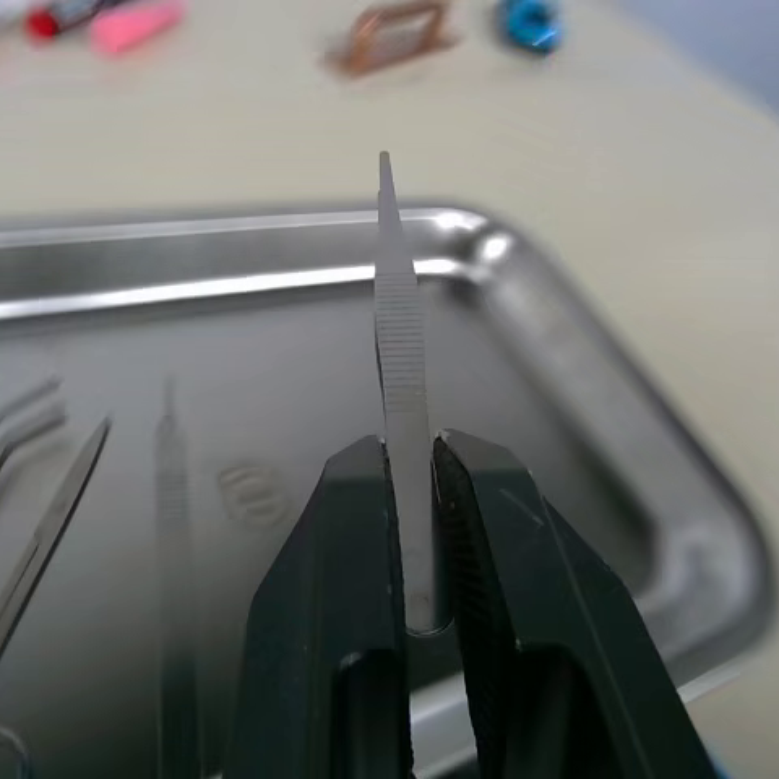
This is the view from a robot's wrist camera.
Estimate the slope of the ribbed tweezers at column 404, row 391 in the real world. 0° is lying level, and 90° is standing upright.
3 degrees

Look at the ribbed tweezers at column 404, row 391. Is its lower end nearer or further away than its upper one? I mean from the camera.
nearer

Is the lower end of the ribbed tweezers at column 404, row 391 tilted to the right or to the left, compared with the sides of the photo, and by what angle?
right by 6 degrees

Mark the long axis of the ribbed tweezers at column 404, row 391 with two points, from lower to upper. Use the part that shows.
column 428, row 632 and column 380, row 153

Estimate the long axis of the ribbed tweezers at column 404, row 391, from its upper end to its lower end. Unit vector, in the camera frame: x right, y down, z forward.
x=0.07, y=0.80, z=-0.60

